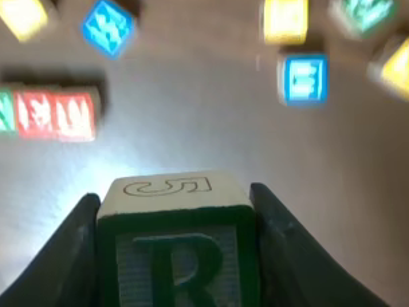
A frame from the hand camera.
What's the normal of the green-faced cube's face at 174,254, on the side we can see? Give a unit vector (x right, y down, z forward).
[0.08, 0.13, -0.99]
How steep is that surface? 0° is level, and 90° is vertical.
11°.
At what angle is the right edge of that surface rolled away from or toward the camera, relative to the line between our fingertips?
0°.
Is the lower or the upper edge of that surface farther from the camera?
The lower edge.
